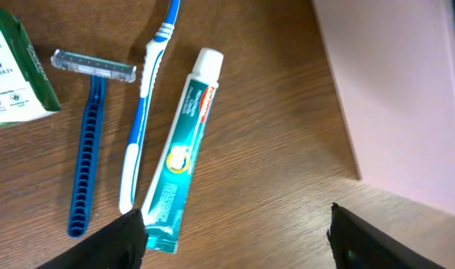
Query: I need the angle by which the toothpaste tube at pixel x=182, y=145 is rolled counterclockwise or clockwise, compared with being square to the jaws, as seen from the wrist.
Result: 19° clockwise
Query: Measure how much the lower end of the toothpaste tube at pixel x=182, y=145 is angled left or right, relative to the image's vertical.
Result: 17° left
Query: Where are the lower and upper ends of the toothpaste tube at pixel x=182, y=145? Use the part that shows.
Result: x=150, y=249 and x=213, y=49
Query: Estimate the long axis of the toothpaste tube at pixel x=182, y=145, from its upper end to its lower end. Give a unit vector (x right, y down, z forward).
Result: x=-0.31, y=0.95, z=0.05
